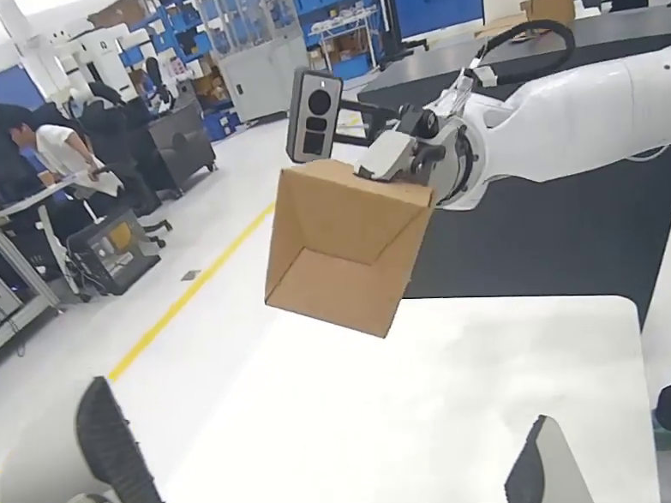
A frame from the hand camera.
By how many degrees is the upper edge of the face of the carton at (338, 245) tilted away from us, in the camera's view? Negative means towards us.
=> -15
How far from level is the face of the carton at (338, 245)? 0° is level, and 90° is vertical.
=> 78°
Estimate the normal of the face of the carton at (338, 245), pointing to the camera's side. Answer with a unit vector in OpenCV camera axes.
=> x=-0.12, y=0.27, z=-0.96
